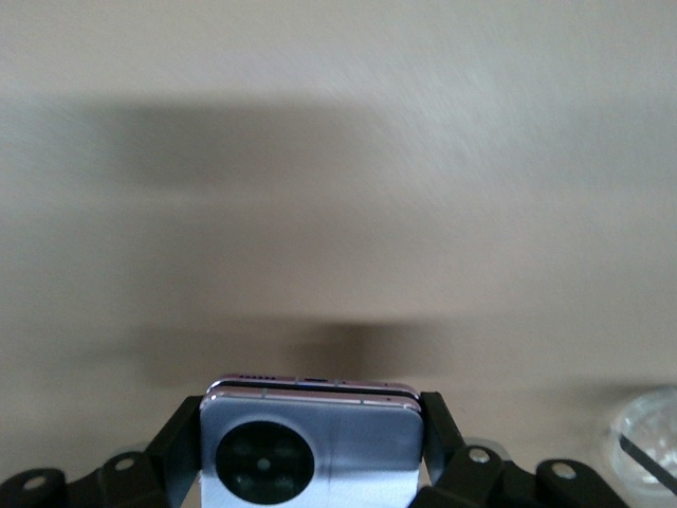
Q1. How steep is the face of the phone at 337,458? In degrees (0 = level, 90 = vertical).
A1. 10 deg

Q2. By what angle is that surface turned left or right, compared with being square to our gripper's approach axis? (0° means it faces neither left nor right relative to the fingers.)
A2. 3 deg right

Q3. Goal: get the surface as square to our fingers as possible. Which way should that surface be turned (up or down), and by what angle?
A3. Turn it 1 deg up

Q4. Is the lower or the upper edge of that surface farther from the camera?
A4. Lower

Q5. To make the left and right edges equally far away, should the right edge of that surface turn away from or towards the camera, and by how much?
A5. Turn it 4 deg towards the camera

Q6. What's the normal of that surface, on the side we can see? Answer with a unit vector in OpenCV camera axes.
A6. (0.06, 0.13, -0.99)

